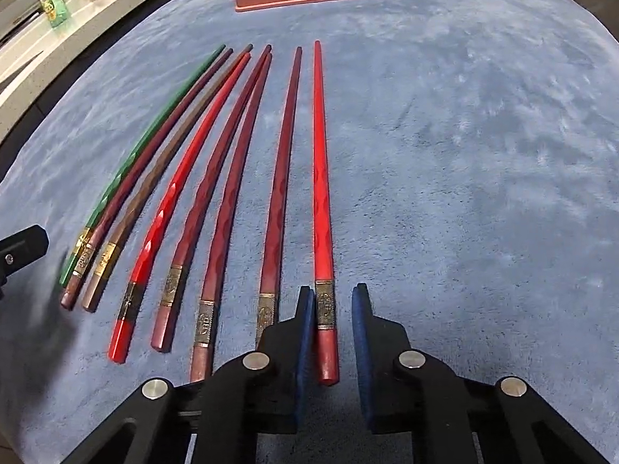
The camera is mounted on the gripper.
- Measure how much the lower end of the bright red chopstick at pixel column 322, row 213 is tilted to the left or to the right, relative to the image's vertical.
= 2 deg to the right.
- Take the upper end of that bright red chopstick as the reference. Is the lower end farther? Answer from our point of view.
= No.
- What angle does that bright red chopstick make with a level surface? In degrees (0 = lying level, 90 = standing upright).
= 0 deg.
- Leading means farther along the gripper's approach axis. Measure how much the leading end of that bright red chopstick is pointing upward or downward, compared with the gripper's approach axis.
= 41 deg upward.
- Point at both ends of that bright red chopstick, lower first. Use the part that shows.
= column 329, row 385 and column 317, row 40
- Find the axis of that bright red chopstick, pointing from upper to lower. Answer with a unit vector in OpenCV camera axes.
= (0.01, 0.85, -0.52)
